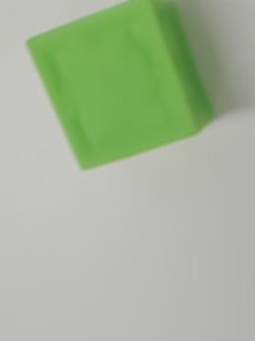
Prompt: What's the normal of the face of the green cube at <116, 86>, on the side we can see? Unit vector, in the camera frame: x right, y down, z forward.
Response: [-0.22, 0.17, -0.96]

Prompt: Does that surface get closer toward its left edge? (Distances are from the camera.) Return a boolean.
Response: False

